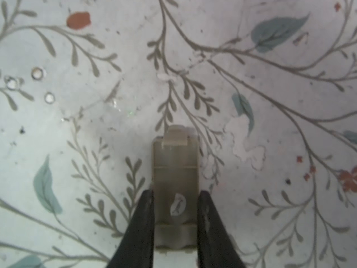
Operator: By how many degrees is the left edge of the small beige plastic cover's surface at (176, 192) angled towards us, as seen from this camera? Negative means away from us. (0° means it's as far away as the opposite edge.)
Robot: 7
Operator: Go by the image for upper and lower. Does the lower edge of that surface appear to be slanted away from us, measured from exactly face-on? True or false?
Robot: true
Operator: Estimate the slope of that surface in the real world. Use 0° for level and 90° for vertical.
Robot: 7 deg
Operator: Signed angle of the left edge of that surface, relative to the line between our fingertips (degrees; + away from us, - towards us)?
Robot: -6
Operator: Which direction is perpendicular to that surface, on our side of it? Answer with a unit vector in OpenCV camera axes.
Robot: (0.12, 0.16, -0.98)
